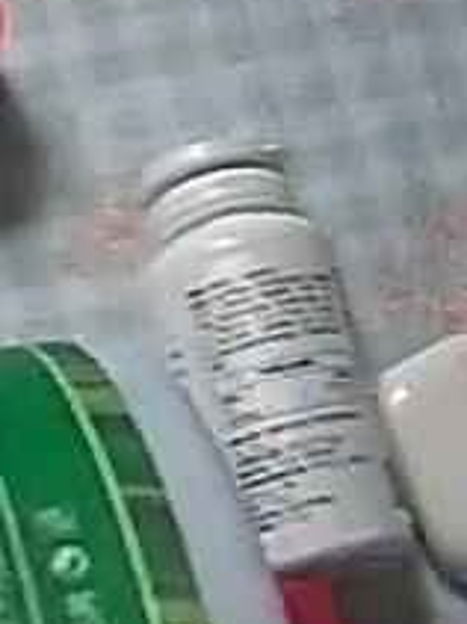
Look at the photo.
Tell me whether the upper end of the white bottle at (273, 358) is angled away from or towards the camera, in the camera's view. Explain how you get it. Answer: Ends: upper (193, 141); lower (348, 575)
Axis, lower to upper (right, down, forward): (-0.32, -0.89, 0.32)
Result: Away
